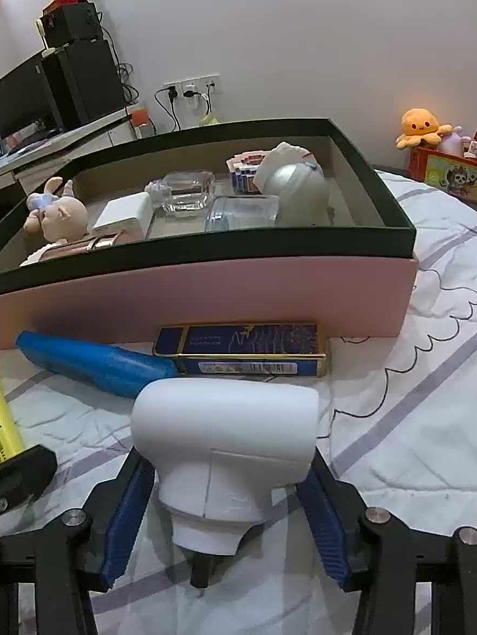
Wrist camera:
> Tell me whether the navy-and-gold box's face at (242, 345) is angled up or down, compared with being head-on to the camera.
Up
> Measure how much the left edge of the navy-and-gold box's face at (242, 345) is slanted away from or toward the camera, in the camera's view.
Away by 10 degrees
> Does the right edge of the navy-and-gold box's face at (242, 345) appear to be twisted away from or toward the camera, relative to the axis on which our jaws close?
Toward
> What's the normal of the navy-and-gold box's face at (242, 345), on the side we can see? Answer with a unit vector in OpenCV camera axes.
[-0.14, -0.66, -0.73]
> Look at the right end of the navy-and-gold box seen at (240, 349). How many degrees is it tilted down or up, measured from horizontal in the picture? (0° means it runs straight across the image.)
Down by 1 degree
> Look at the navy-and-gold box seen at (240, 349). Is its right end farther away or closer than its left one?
Closer
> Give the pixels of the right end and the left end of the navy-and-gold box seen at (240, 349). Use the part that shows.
(327, 351) and (153, 348)
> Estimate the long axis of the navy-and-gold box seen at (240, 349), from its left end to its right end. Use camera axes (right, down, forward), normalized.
[0.99, 0.00, -0.16]
